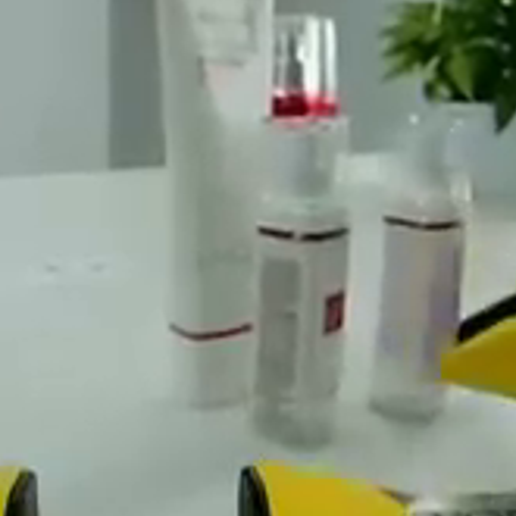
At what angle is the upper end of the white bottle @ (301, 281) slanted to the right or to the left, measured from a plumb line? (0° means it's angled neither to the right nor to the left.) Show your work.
Ends: upper (303, 117); lower (292, 445)
Axis, lower to upper (right, down, forward): (0.01, -0.98, -0.18)
Up: (0.04, -0.97, -0.24)
Result: 2° left
